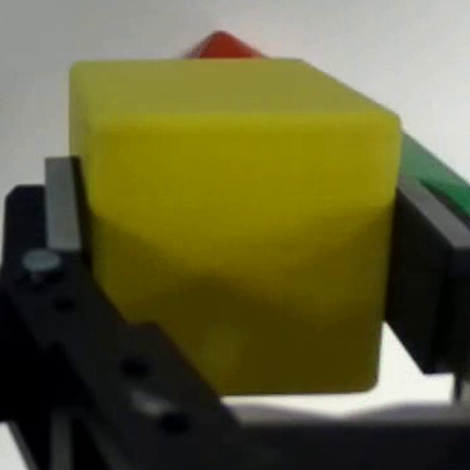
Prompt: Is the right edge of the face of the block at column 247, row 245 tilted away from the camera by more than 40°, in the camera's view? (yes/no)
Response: No.

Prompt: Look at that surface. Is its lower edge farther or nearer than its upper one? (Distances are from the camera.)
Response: Farther.

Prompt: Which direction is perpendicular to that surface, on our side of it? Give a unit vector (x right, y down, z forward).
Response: (0.24, 0.41, -0.88)

